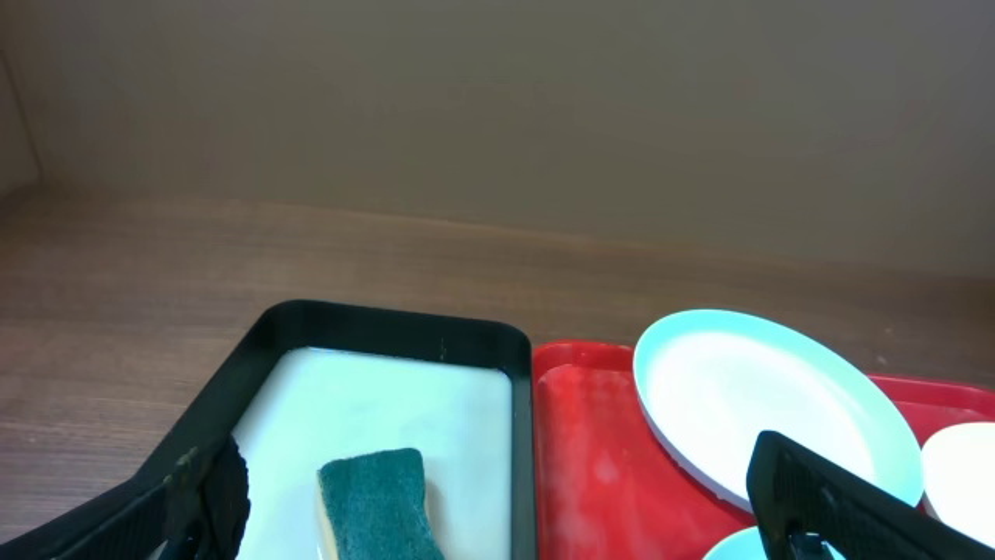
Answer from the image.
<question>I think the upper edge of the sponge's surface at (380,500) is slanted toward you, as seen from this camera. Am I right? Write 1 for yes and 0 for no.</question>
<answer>0</answer>
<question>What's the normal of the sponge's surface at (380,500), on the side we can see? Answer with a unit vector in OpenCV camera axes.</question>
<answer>(0.13, -0.84, -0.53)</answer>
